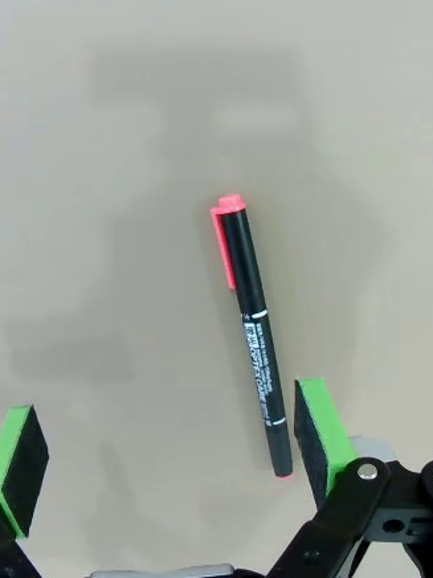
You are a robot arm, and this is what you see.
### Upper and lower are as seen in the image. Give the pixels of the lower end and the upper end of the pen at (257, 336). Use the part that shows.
(285, 476) and (225, 196)

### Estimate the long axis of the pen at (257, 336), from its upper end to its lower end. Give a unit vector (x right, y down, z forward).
x=0.23, y=0.93, z=0.28

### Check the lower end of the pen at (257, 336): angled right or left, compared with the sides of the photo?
Right.

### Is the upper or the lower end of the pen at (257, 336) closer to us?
The upper end.

